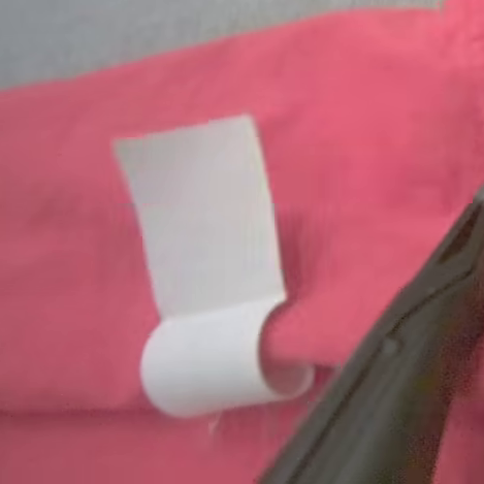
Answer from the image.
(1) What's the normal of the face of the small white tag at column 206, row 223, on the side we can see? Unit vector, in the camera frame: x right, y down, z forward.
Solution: x=-0.47, y=0.20, z=-0.86
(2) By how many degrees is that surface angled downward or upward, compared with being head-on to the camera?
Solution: Down by 11 degrees.
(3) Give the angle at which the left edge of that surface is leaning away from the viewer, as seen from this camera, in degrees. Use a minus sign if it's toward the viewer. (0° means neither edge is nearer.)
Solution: 31
